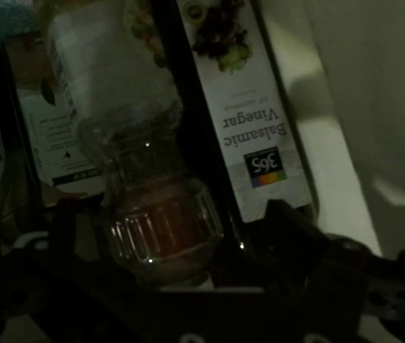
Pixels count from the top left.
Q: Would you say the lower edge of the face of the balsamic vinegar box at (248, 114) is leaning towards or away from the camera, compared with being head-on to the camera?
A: towards the camera
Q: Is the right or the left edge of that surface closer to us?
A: the left edge
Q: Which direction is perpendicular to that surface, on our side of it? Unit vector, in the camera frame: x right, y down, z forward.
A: [0.36, -0.11, -0.93]
